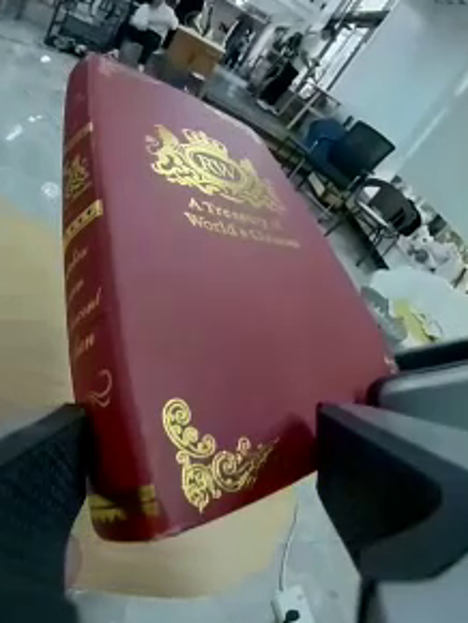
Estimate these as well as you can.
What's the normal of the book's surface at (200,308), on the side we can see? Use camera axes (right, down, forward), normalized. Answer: (0.59, -0.47, -0.65)
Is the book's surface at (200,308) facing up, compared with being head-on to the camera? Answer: Yes
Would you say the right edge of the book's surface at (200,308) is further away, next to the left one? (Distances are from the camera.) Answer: Yes
